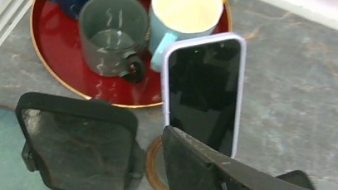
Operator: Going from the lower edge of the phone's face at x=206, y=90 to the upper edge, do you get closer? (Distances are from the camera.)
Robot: Yes.
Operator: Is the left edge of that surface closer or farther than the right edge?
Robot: Closer.
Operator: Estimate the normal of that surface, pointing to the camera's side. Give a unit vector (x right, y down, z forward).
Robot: x=0.32, y=0.48, z=-0.82
